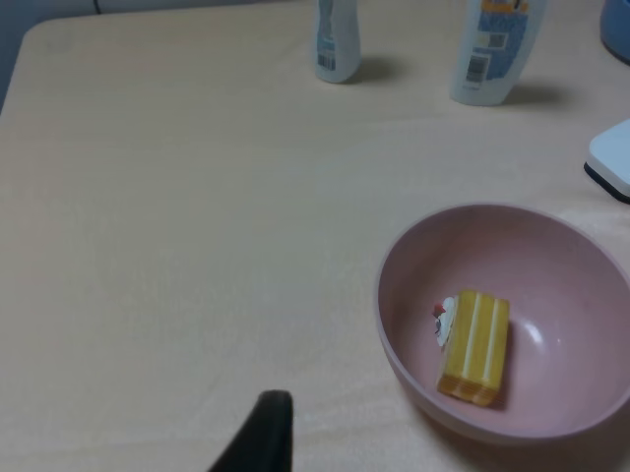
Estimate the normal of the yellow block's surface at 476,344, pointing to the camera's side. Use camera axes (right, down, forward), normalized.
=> [0.02, -0.60, -0.80]
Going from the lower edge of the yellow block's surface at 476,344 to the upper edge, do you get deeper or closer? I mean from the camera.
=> deeper
